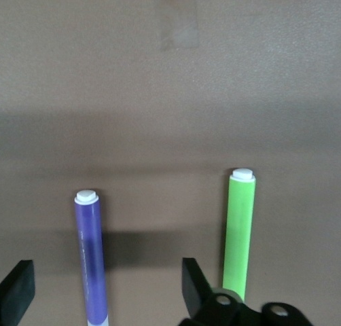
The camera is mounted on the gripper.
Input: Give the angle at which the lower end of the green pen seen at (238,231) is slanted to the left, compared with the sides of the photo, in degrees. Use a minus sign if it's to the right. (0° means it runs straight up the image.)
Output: 4
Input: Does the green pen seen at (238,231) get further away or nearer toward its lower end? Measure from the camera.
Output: Further away.
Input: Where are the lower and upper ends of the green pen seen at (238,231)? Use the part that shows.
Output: (233,299) and (242,168)
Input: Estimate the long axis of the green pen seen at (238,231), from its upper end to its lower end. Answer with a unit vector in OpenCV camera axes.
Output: [0.01, 0.97, 0.25]
